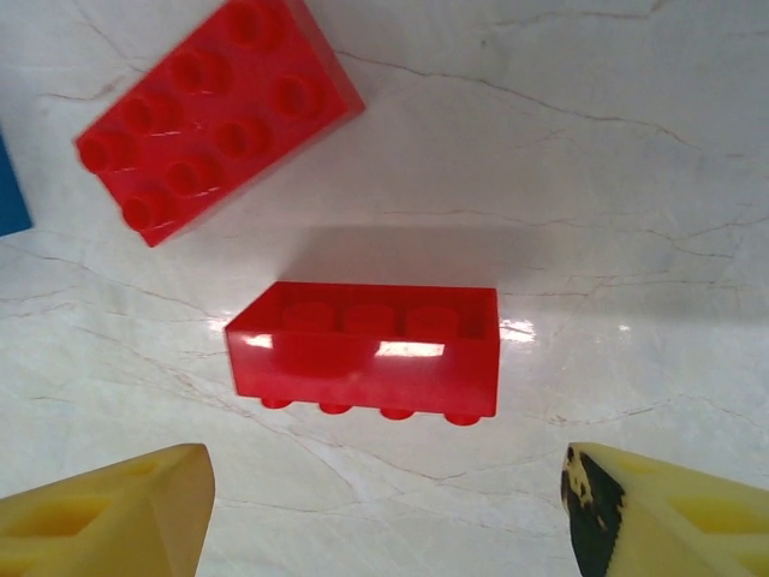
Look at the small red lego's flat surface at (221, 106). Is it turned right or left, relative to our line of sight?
Left

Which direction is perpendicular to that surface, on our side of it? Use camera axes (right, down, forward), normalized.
(-0.17, 0.38, -0.91)

